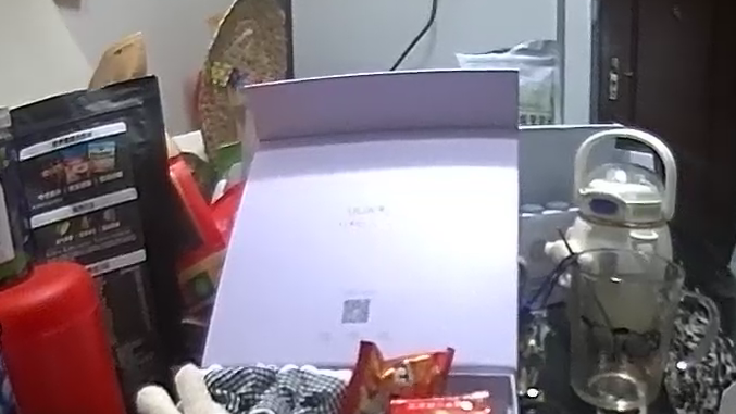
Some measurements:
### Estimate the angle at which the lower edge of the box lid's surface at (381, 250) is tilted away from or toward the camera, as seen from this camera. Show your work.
Normal (right, down, forward): (-0.18, -0.62, -0.76)
Result: toward the camera by 35 deg

